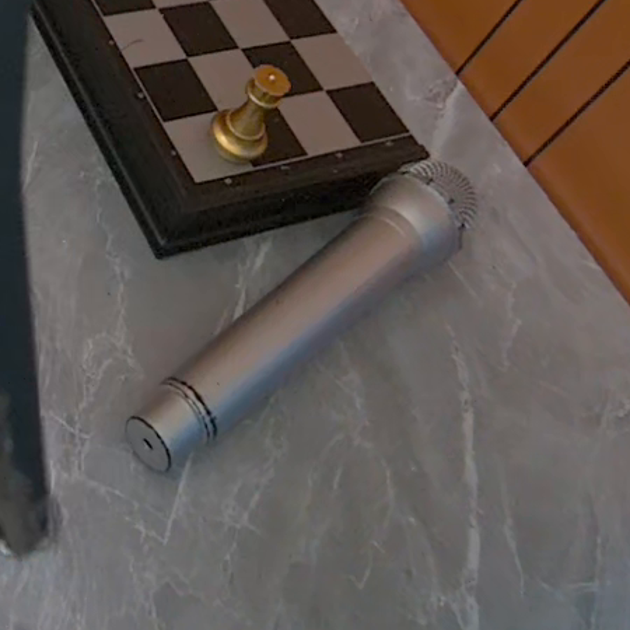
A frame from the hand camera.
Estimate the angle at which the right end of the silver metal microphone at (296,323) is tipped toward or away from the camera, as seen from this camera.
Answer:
40 degrees away from the camera.
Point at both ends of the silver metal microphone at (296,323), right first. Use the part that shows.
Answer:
(464,177) and (139,460)
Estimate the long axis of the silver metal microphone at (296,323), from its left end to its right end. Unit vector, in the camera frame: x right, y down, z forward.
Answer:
(0.58, -0.51, 0.64)
